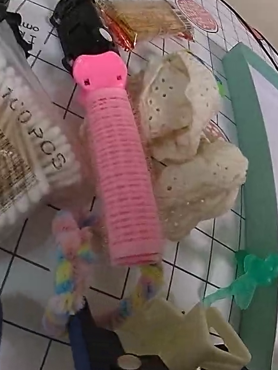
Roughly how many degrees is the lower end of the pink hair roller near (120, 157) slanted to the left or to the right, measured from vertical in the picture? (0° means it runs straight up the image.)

12 degrees right.

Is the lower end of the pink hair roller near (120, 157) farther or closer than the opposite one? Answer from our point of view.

Closer.

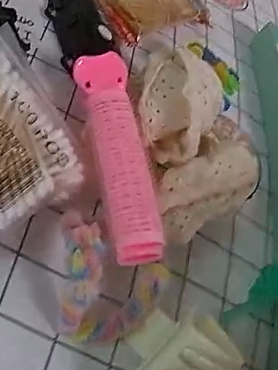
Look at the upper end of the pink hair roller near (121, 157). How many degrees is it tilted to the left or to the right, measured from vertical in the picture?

13 degrees left.

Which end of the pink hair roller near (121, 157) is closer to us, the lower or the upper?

Lower.

